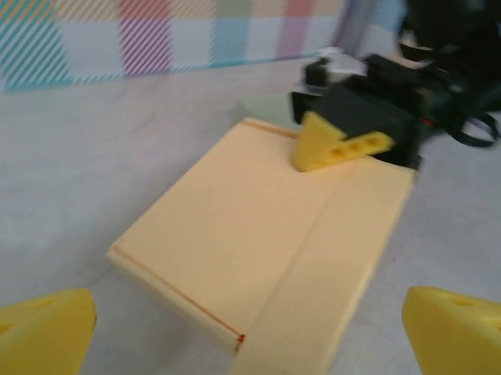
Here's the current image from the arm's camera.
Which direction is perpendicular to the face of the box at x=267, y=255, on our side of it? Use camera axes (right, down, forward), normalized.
x=-0.13, y=-0.67, z=-0.74
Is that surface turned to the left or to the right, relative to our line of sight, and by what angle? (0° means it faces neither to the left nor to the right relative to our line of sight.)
5 deg left
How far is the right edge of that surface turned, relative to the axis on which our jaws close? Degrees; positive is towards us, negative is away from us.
7
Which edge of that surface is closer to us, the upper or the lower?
lower
